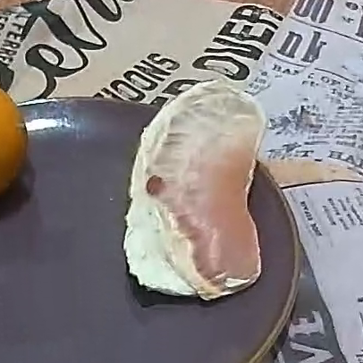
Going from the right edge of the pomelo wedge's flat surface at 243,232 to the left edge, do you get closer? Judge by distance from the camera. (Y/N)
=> Y
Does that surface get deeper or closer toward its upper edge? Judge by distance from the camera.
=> Deeper.
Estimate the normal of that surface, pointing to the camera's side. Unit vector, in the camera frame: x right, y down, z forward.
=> x=0.09, y=-0.63, z=-0.77
